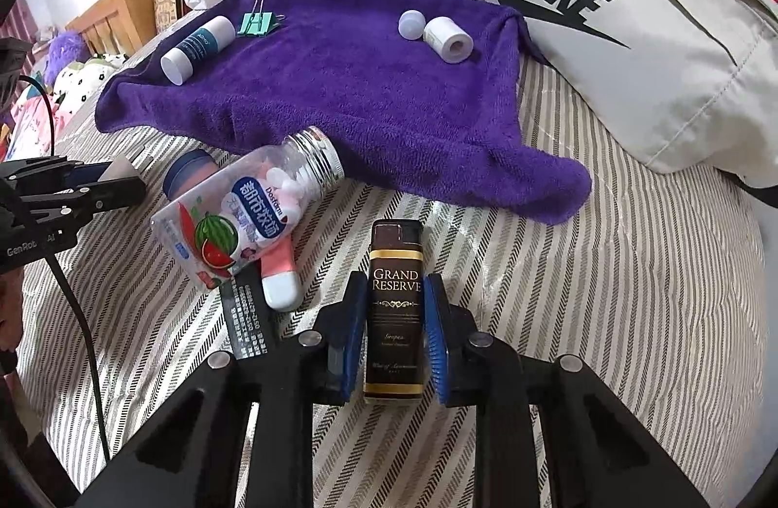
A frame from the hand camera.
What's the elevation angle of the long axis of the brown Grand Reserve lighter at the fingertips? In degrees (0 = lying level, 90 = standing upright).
2°
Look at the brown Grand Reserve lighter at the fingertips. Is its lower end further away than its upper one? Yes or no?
No
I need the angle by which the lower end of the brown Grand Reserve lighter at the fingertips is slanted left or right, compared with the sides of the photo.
0°
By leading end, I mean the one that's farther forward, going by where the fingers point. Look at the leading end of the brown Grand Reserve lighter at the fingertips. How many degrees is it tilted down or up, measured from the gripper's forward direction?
45° up
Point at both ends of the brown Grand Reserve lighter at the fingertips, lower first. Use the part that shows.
<396, 401> and <396, 219>
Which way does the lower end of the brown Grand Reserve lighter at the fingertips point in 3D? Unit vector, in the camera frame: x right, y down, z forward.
x=-0.01, y=0.93, z=-0.36
